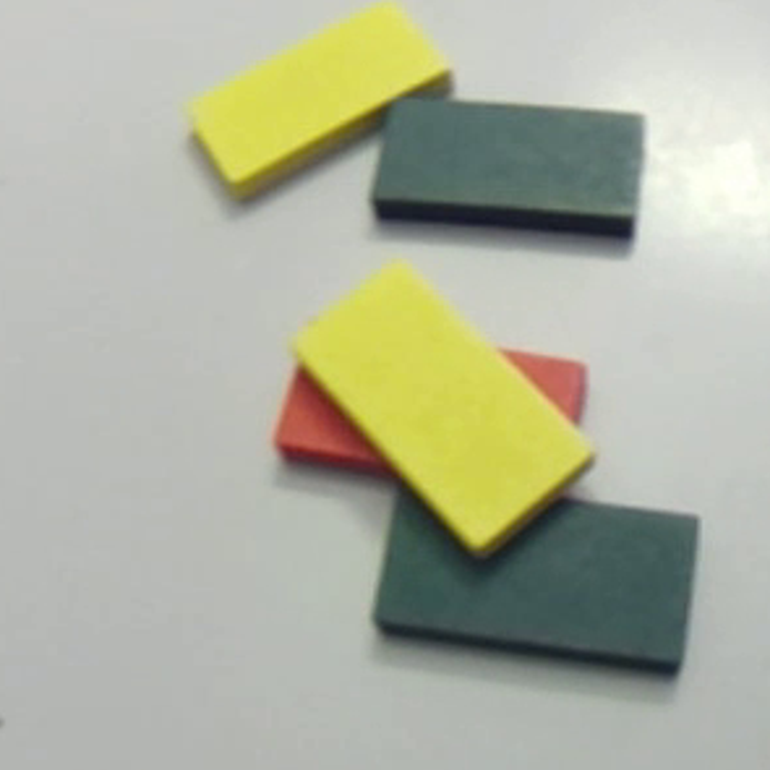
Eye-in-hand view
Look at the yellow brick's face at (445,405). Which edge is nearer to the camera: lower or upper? Lower.
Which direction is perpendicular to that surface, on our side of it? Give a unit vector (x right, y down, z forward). [-0.13, -0.43, -0.89]
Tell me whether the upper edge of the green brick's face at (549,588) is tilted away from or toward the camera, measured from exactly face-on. Away.
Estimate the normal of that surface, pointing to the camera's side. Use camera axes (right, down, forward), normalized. [-0.14, -0.42, -0.90]
